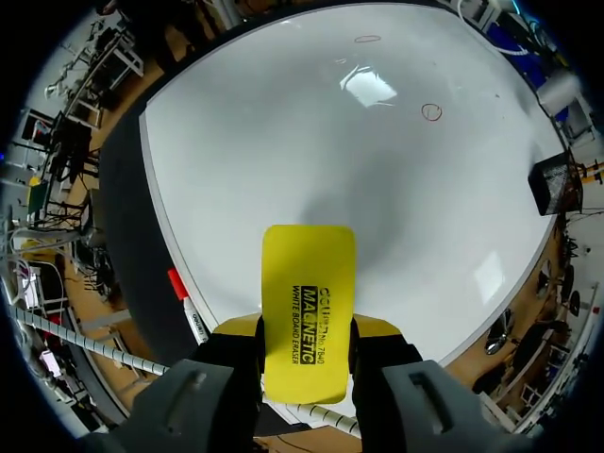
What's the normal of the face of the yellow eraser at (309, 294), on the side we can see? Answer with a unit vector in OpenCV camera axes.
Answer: [-0.04, -0.22, -0.97]
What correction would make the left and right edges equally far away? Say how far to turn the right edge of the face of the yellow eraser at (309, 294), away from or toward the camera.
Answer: 0 degrees.
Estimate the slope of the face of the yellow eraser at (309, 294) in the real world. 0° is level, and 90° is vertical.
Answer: 10 degrees.
